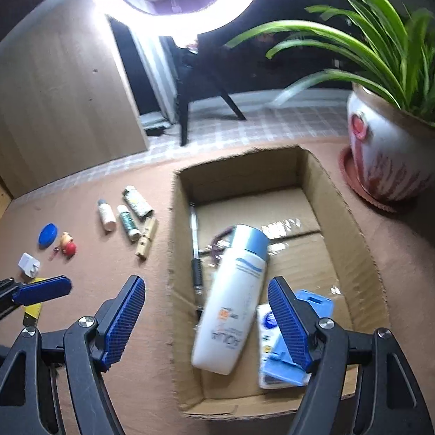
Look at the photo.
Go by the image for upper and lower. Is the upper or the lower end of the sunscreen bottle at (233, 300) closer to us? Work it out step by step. Ends: upper (253, 227); lower (208, 371)
Axis, lower to upper (right, down, forward): [0.29, -0.79, 0.53]
Result: lower
